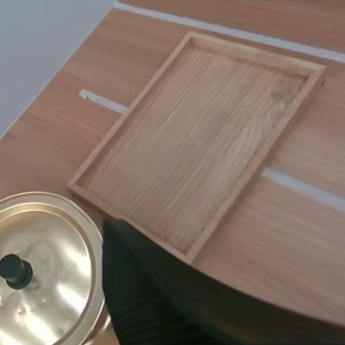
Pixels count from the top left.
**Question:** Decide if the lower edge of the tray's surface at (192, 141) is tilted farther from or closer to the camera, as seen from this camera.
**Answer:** Closer

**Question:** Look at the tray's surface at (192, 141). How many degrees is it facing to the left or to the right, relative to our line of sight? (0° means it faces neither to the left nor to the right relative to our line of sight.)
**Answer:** 1° left

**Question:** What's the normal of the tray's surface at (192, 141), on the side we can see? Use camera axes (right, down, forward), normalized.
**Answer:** [-0.05, -0.42, -0.91]

